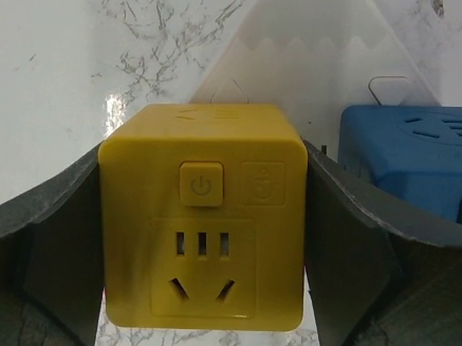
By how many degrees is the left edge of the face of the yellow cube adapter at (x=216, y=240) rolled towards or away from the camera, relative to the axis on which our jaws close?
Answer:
4° away
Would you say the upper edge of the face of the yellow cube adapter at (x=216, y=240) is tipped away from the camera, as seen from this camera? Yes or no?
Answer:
no
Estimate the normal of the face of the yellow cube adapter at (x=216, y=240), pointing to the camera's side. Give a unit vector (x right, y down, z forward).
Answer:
[-0.02, 0.19, -0.98]
